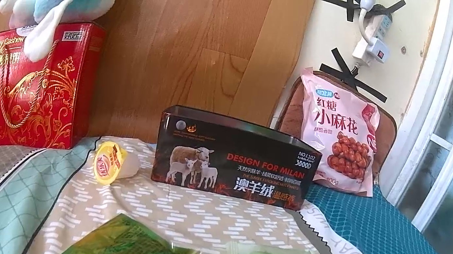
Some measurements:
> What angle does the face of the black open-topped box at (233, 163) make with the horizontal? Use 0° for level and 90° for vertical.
87 deg.
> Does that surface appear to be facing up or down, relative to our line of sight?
Down.
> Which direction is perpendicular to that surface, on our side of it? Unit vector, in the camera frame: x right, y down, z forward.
x=0.08, y=0.16, z=-0.98
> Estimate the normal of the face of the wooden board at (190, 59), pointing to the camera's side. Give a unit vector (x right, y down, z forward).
x=0.18, y=0.28, z=-0.94
